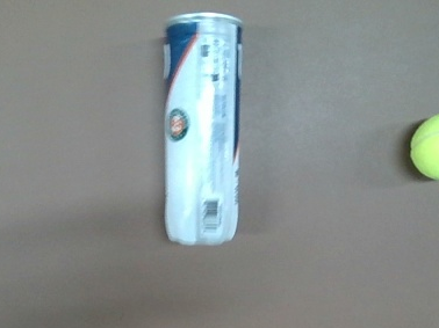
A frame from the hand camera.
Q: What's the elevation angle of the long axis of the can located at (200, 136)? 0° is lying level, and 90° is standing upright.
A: 3 deg
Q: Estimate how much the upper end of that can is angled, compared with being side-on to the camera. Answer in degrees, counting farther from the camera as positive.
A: -1
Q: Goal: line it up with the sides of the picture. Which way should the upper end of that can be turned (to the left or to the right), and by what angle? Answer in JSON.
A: {"turn": "none", "degrees": 0}
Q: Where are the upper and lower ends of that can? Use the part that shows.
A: (199, 13) and (200, 244)
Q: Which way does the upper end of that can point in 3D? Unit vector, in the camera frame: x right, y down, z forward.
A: (0.00, -1.00, -0.07)
